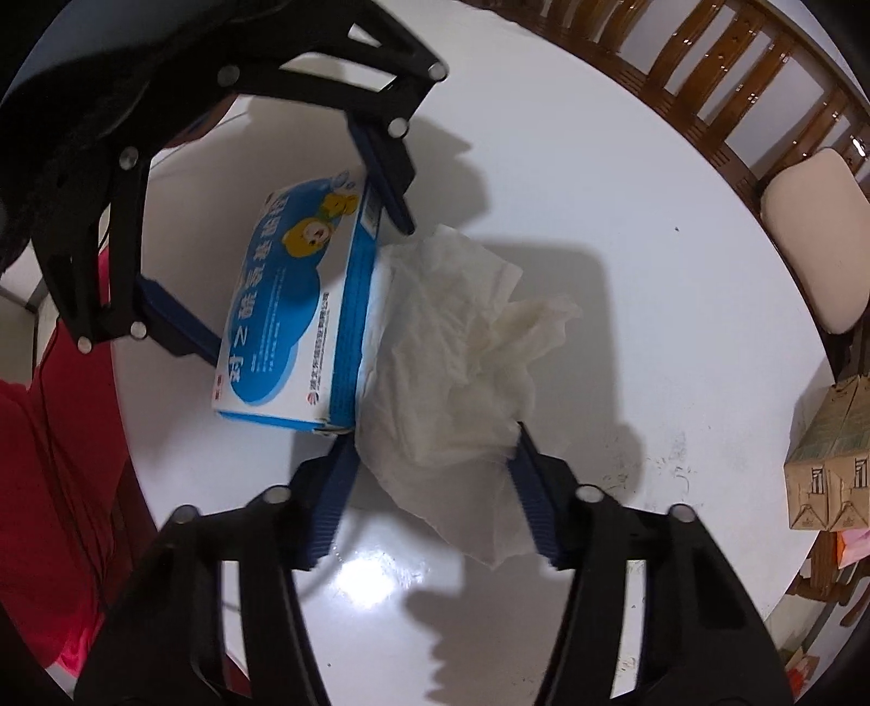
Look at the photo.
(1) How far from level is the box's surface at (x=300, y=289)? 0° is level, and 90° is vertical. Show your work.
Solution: Normal (right, down, forward): x=-0.07, y=-0.27, z=-0.96
Up: x=-0.01, y=-0.27, z=-0.96
Result: 4 degrees
